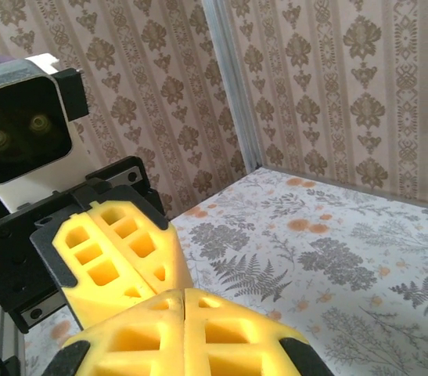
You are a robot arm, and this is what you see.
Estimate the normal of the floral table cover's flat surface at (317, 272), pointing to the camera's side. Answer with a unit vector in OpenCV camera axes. (-0.27, -0.86, -0.43)
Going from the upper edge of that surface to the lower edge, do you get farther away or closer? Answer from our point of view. closer
